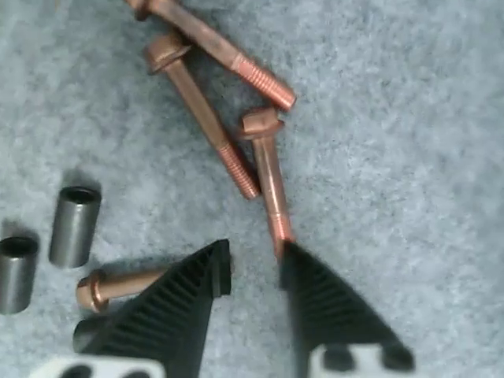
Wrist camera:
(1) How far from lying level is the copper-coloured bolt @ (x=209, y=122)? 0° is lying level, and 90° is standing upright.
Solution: 4 degrees
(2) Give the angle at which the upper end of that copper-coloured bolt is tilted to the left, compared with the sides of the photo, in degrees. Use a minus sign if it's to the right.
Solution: 33
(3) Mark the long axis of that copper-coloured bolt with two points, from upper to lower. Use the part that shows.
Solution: (x=155, y=39) and (x=256, y=196)
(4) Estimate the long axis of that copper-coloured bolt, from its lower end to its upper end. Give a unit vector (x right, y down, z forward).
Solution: x=-0.51, y=-0.79, z=-0.34
